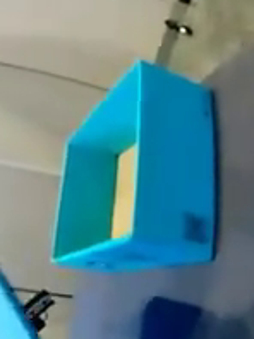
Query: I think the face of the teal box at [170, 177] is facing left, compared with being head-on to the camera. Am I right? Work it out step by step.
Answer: Normal (right, down, forward): [0.48, -0.31, -0.82]
Result: Nope.
